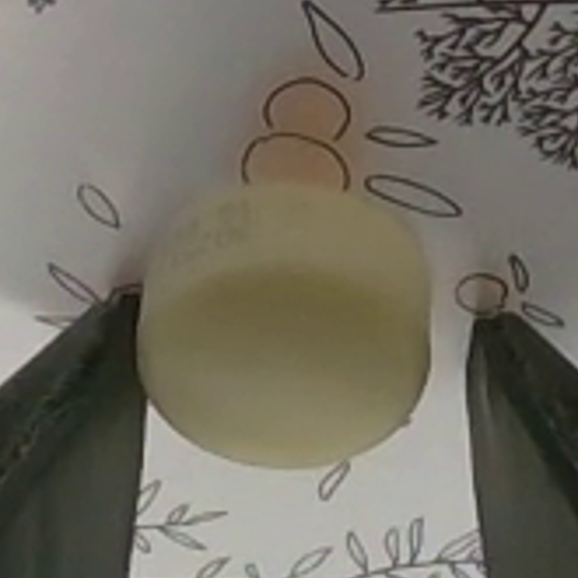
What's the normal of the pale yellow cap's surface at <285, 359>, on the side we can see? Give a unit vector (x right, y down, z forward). (-0.03, 0.53, -0.84)
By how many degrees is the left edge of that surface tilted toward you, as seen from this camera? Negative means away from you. -3
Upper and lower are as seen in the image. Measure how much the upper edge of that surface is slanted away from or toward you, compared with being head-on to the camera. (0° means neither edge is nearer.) 35 degrees toward
